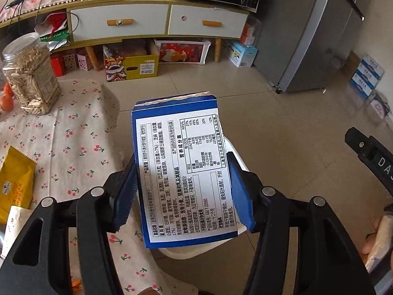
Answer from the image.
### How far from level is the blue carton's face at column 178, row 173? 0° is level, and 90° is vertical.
25°

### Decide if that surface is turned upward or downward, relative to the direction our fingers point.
upward

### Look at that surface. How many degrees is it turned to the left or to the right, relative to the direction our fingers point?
to the left by 3°

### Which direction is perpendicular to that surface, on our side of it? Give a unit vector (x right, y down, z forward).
(0.04, -0.17, -0.98)

